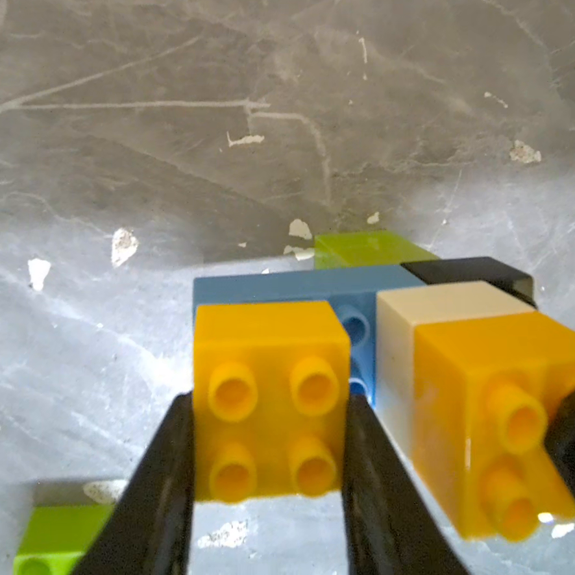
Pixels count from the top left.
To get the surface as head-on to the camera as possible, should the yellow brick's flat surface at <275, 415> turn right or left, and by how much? Turn it 6 degrees left.
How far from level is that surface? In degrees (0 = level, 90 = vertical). 7 degrees.
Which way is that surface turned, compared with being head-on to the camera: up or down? Down.
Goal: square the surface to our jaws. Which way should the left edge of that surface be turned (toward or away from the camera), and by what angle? Turn it 4 degrees away from the camera.
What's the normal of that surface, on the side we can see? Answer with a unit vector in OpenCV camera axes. [0.13, 0.29, -0.95]
